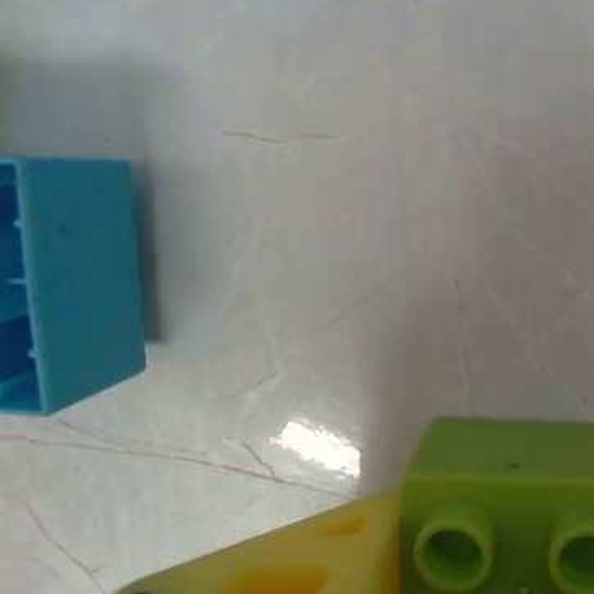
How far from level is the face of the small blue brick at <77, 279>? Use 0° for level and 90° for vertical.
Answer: 88°.
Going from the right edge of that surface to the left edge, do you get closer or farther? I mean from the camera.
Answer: Closer.
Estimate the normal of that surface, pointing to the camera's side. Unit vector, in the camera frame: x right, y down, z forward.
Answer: x=0.93, y=0.01, z=-0.38
